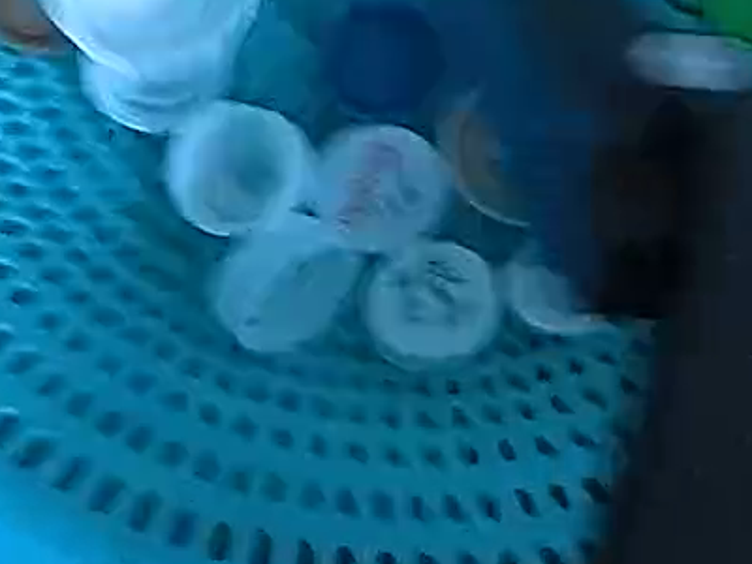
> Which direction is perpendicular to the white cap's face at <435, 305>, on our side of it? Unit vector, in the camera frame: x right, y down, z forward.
(0.06, -0.01, -1.00)
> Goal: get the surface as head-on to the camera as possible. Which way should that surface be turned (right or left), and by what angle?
turn it 6 degrees left
